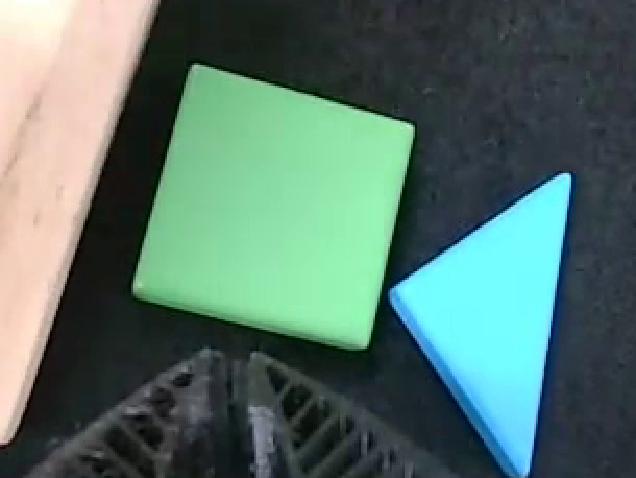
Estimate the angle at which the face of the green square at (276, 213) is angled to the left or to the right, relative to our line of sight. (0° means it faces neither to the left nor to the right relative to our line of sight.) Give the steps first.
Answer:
Normal (right, down, forward): x=0.15, y=-0.15, z=-0.98
Result: 6° right.
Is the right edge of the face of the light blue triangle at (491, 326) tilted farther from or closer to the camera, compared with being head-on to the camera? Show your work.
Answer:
Normal (right, down, forward): x=0.14, y=-0.16, z=-0.98
Result: Farther.
